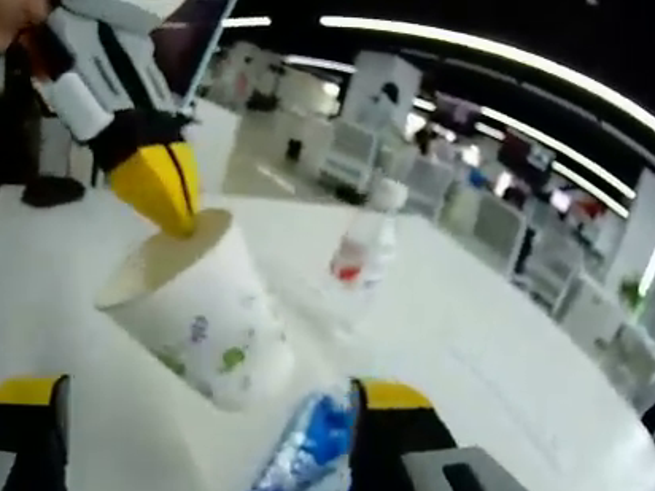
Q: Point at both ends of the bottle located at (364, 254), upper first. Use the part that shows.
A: (391, 179) and (333, 327)
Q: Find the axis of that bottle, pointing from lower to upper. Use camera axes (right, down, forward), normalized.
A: [0.34, -0.91, -0.23]
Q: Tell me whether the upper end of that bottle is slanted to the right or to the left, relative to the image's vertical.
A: Right.
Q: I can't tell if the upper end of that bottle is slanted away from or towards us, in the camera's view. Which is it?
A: Towards.
